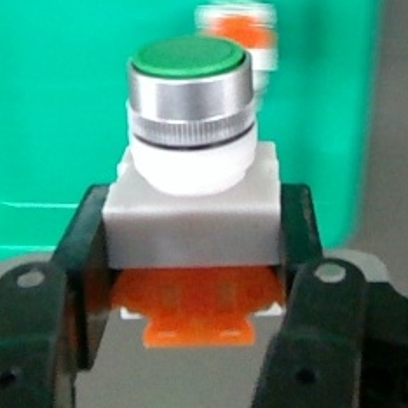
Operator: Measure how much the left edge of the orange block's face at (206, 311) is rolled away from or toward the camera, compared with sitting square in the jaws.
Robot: Away by 7 degrees.
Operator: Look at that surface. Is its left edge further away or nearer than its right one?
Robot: Further away.
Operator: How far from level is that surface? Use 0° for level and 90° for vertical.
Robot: 48 degrees.
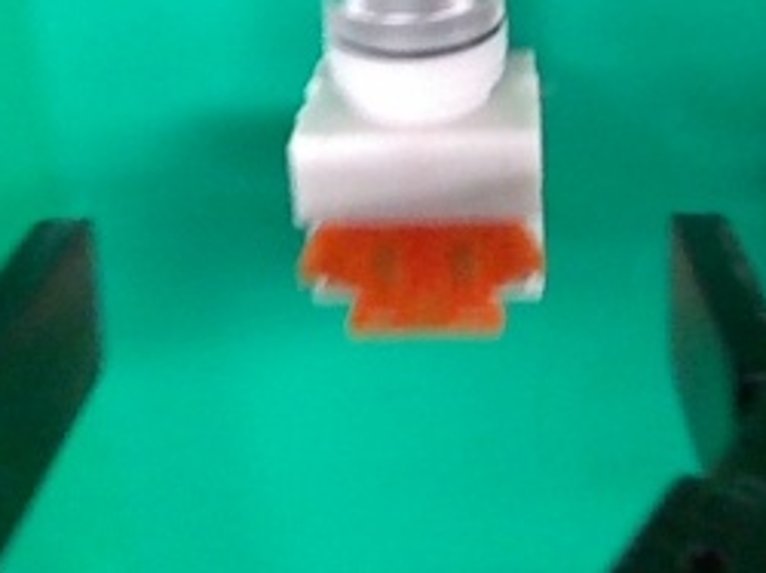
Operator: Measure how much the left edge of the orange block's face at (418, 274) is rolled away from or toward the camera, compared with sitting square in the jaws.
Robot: Away by 4 degrees.
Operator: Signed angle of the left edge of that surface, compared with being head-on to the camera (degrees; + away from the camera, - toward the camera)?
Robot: 6
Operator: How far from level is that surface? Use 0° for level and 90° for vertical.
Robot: 10 degrees.
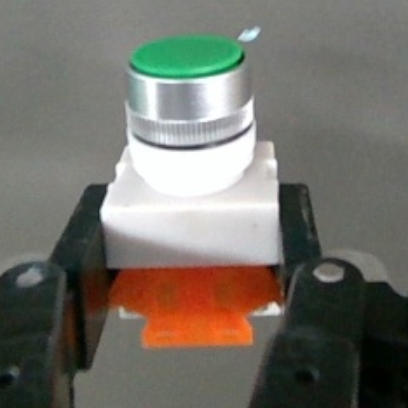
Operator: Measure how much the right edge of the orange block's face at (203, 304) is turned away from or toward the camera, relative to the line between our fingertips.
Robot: Toward by 7 degrees.
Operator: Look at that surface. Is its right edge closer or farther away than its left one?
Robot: Closer.
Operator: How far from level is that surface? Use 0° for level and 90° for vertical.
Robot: 58 degrees.
